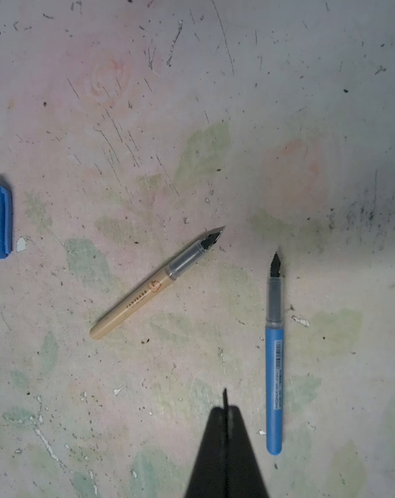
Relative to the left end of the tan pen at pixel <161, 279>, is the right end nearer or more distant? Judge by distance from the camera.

nearer

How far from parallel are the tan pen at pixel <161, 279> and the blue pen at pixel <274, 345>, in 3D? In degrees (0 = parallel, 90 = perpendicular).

54°

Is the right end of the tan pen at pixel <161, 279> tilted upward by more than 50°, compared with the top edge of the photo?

no

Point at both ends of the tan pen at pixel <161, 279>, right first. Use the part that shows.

<223, 227> and <92, 337>

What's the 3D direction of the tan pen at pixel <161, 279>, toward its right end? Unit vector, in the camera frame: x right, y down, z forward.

(0.76, -0.59, -0.27)

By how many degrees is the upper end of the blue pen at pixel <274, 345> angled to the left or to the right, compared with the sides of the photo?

0°

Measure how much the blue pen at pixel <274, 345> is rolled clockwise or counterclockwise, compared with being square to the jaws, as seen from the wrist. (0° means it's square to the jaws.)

0°

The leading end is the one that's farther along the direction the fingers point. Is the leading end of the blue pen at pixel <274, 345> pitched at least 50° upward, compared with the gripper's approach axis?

yes

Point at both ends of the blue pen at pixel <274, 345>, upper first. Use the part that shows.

<274, 253> and <274, 455>

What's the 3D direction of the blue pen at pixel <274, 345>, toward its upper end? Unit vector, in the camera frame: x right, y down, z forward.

(0.00, -1.00, 0.01)

